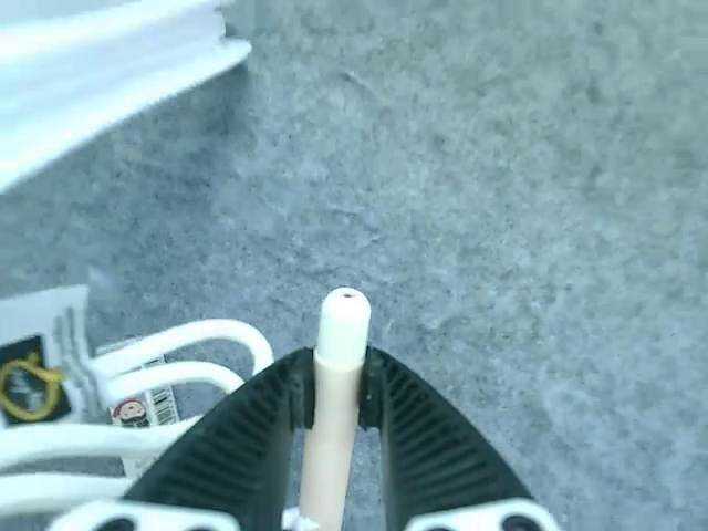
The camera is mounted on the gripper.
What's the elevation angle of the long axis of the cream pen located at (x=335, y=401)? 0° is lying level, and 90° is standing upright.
13 deg

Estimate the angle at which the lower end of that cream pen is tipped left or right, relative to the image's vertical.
left by 8 deg

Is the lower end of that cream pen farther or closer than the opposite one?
farther

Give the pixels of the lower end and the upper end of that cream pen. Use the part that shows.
(x=318, y=530) and (x=350, y=288)

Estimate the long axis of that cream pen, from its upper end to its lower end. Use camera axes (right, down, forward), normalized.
x=-0.13, y=0.96, z=0.23

